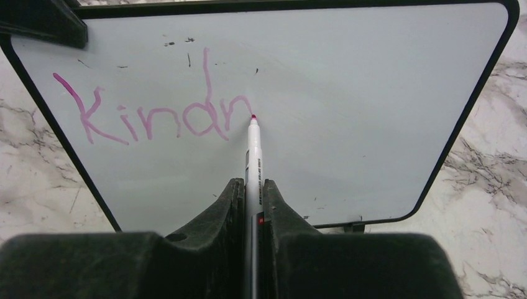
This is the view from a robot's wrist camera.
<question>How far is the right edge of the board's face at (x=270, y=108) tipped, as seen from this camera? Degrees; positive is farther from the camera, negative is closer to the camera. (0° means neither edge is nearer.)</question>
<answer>6</answer>
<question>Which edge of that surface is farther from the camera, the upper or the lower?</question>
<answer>the lower edge</answer>
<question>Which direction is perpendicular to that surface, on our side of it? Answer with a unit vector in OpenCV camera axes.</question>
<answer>(0.08, 0.61, -0.79)</answer>
